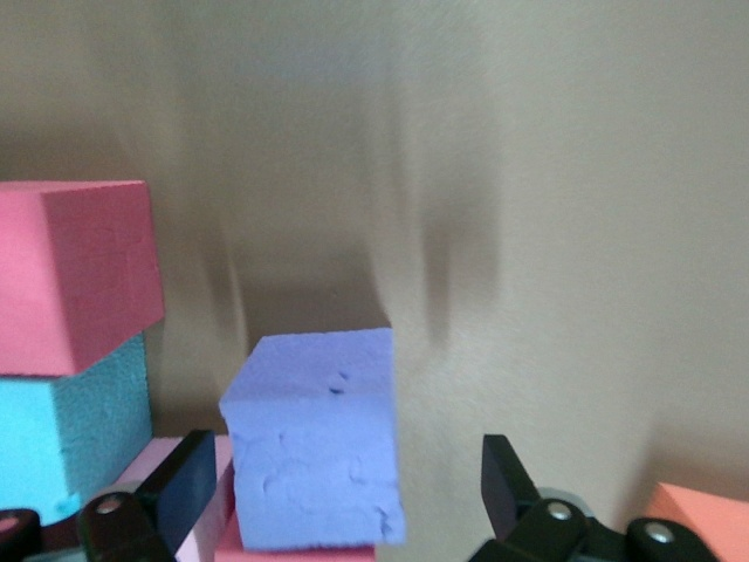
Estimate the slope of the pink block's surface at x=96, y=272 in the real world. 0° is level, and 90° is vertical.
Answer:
89°
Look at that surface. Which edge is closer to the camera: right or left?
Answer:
Left
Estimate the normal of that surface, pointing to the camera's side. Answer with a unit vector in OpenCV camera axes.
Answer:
[1.00, 0.00, -0.06]
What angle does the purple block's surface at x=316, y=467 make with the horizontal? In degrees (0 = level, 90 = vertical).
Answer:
2°
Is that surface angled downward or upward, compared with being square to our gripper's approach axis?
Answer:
Down
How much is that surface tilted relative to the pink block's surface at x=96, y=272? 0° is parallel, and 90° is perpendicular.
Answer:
88°
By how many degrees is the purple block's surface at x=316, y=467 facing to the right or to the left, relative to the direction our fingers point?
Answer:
Left by 1°
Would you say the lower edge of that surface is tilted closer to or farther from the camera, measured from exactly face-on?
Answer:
Farther
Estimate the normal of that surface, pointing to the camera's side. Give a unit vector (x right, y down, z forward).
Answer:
[-0.02, 0.27, -0.96]
